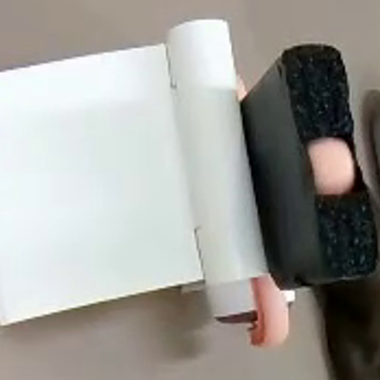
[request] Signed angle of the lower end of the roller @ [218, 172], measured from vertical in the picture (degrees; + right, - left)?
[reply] 11
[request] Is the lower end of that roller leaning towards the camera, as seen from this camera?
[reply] Yes.
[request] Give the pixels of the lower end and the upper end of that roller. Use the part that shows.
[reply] [249, 322] and [192, 21]
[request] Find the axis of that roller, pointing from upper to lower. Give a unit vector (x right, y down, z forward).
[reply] [0.20, 0.97, -0.13]
